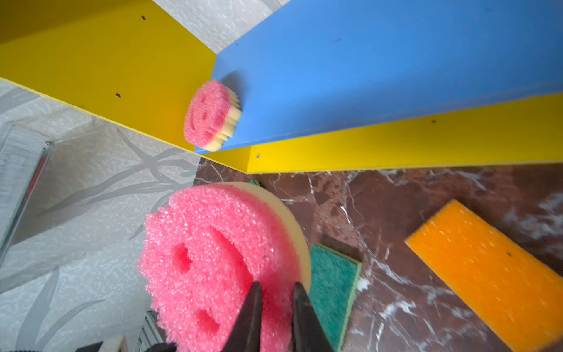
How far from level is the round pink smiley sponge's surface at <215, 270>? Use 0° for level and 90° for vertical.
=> 21°
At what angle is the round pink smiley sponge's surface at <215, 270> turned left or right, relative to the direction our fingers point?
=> 31° left
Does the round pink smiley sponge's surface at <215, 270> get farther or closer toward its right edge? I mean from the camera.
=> Closer
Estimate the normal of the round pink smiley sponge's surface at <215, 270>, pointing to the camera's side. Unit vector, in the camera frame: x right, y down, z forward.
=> x=-0.44, y=0.04, z=-0.90
